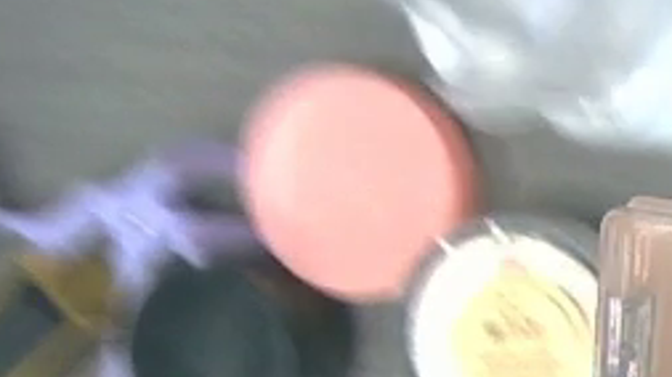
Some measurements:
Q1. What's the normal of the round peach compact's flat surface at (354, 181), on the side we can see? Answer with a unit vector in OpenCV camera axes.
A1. (-0.47, 0.00, -0.88)

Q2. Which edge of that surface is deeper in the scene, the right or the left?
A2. the left edge

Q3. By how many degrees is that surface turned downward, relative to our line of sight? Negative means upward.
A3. -1

